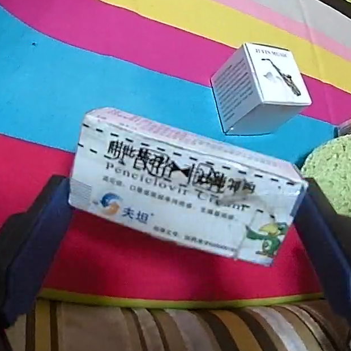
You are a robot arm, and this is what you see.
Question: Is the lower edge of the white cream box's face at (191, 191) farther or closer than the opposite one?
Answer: farther

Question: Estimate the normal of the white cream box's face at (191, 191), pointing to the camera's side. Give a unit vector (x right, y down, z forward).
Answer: (-0.12, 0.32, -0.94)

